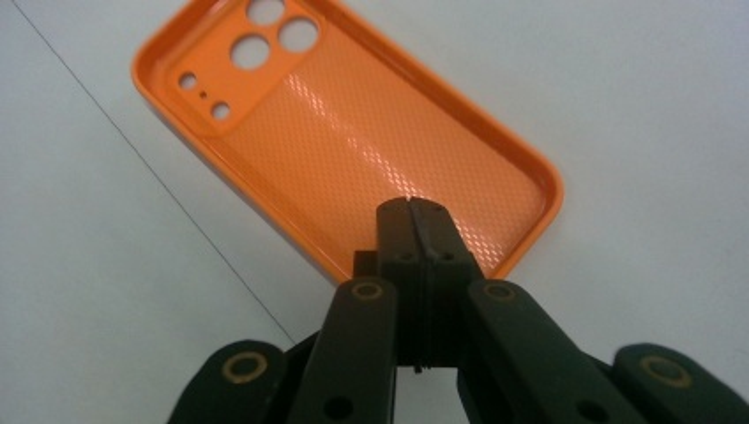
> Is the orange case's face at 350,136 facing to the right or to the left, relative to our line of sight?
to the left
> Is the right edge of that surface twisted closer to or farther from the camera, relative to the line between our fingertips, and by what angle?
5° closer to the camera
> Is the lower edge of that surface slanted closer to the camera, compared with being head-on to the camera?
yes
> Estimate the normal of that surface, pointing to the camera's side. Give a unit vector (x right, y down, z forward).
x=-0.07, y=-0.22, z=-0.97
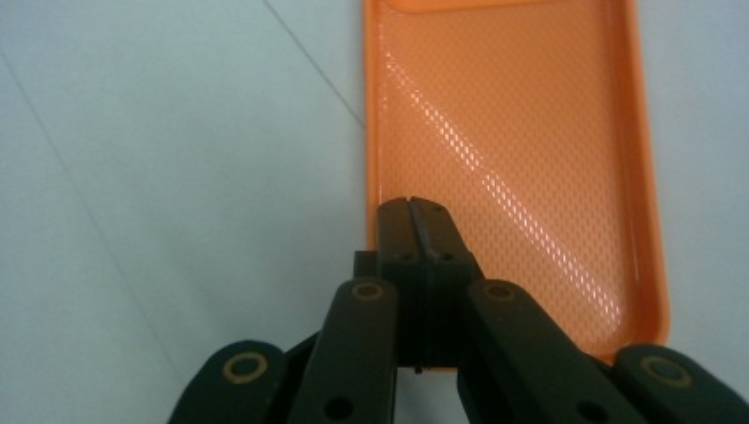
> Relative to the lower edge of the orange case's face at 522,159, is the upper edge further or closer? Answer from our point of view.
further
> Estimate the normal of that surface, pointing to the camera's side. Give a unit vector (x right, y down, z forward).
x=-0.13, y=-0.13, z=-0.98
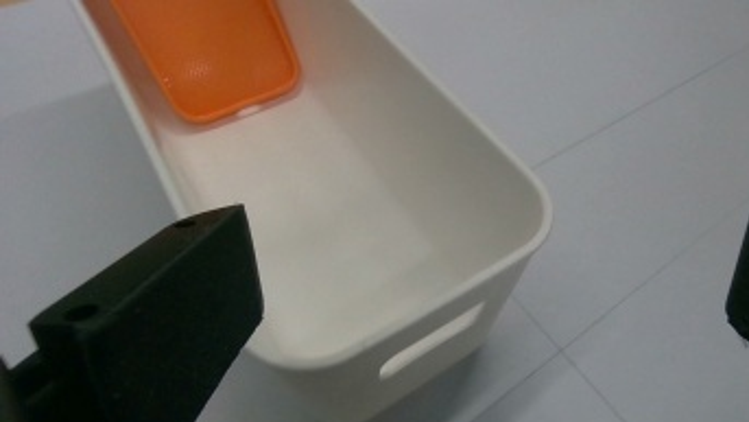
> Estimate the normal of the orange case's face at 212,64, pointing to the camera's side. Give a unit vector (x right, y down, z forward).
x=0.39, y=0.24, z=-0.89
